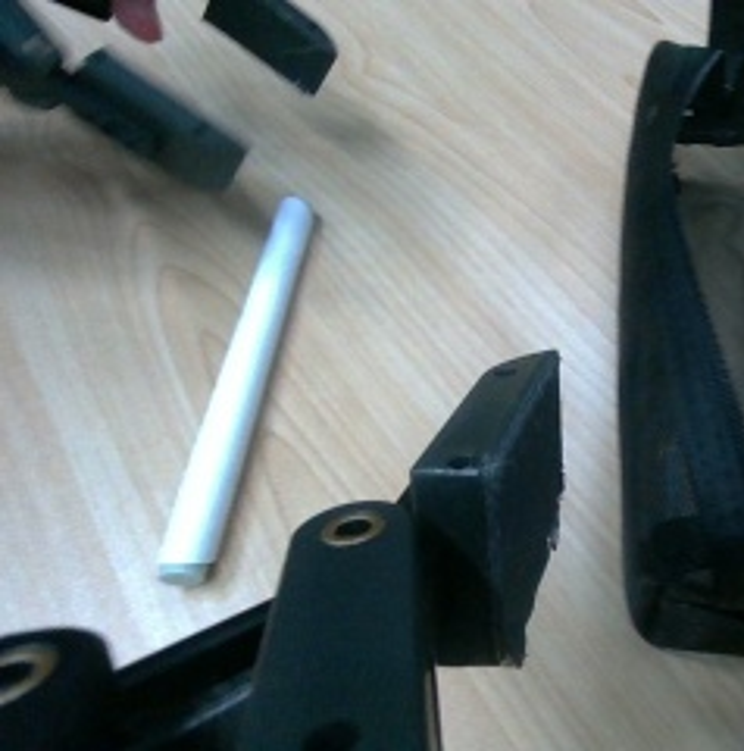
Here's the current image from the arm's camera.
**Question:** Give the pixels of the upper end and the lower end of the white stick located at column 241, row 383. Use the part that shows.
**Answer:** column 300, row 199 and column 177, row 584

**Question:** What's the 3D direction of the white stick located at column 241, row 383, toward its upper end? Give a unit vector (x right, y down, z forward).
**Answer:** x=0.14, y=-0.81, z=0.57

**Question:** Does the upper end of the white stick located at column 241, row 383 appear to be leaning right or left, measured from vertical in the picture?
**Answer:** Right

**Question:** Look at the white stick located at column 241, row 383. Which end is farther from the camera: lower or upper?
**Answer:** The upper end

